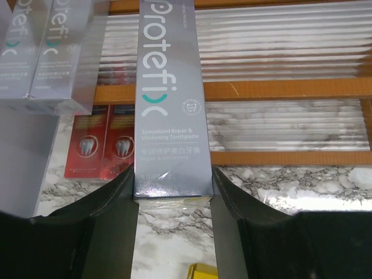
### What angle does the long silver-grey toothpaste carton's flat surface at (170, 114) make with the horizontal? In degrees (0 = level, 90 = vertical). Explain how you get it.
Normal (right, down, forward): (0.04, -0.40, -0.91)
Up: (-0.11, -0.30, -0.95)
Result: 11°.

